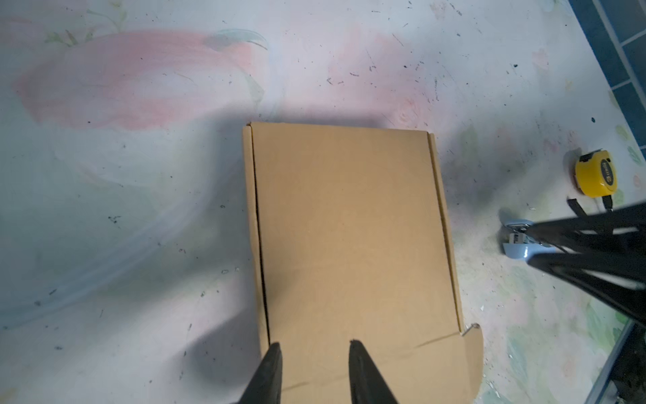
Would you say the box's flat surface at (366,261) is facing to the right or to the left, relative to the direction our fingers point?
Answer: right
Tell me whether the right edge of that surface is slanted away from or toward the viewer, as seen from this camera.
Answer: away
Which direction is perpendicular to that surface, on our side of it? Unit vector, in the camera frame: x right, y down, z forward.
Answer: x=0.36, y=-0.19, z=-0.91
